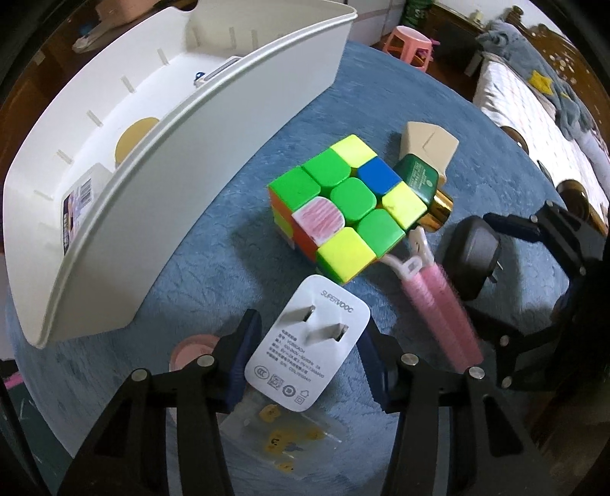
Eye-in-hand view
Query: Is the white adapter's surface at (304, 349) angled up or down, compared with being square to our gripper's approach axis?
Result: up
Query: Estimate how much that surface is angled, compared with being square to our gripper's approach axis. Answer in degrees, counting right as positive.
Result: -1
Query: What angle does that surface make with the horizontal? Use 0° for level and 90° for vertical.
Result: 3°
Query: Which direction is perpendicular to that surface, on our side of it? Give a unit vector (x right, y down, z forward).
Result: [0.00, -0.28, -0.96]
